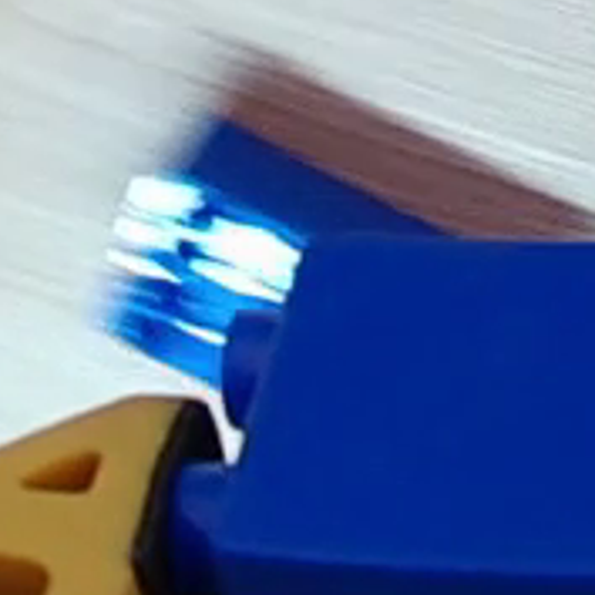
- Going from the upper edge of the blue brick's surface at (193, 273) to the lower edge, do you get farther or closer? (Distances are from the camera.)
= farther
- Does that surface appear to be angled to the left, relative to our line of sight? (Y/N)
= Y
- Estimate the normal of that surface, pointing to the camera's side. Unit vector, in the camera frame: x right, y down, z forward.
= (-0.26, 0.42, -0.87)
